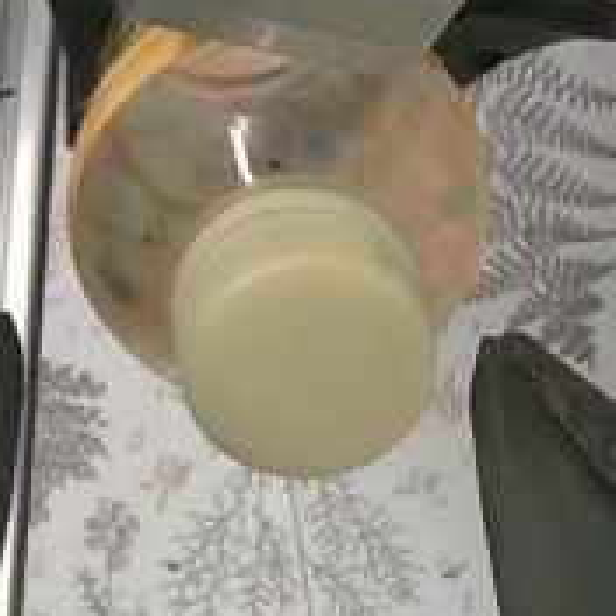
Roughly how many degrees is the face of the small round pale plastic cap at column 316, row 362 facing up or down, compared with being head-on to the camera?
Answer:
26 deg down
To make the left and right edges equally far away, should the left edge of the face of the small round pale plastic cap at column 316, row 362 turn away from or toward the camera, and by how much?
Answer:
turn it 6 deg away from the camera
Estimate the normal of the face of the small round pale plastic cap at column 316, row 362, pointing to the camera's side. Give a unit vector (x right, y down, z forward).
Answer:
x=0.09, y=0.41, z=-0.91
